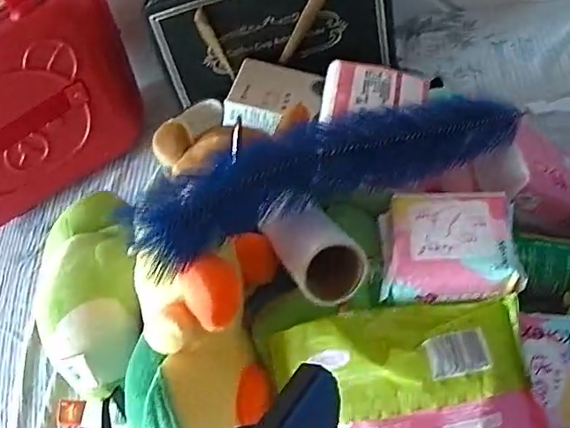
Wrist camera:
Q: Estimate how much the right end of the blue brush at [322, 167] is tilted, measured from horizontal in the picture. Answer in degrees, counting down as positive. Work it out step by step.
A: Ends: right [520, 112]; left [130, 231]
Result: -17
